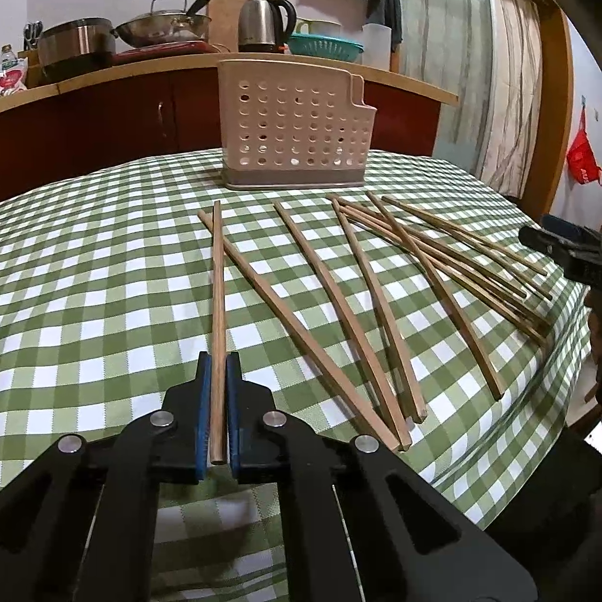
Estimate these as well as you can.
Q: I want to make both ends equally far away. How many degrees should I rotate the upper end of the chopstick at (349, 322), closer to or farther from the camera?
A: Turn it closer to the camera by 45 deg
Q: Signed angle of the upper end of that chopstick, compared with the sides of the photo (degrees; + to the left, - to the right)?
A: 28
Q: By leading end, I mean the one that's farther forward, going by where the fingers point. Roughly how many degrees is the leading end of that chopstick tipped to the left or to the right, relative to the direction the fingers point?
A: Left by 6 deg
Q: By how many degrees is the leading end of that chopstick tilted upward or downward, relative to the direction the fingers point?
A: Up by 25 deg
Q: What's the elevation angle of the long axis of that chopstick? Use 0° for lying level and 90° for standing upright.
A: 1 deg
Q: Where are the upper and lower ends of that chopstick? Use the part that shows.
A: (276, 201) and (408, 449)
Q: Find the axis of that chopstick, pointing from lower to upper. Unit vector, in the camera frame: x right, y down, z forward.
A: [-0.31, -0.67, 0.68]
